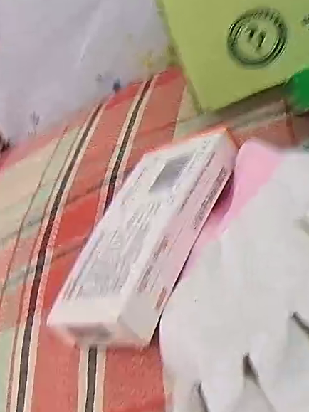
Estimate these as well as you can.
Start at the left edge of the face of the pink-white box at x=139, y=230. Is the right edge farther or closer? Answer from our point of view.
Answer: closer
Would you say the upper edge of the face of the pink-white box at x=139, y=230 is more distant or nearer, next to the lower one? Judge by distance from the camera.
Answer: more distant
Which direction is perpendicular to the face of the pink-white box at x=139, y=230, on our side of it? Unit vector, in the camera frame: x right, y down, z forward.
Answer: x=-0.61, y=-0.68, z=-0.40
